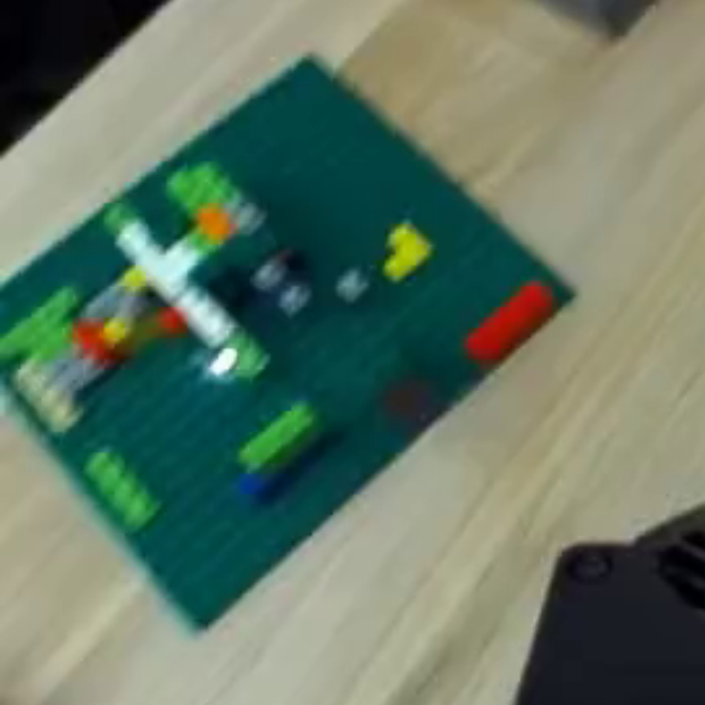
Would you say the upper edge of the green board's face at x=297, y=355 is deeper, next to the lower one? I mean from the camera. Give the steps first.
Normal (right, down, forward): (-0.44, -0.45, -0.78)
Result: yes
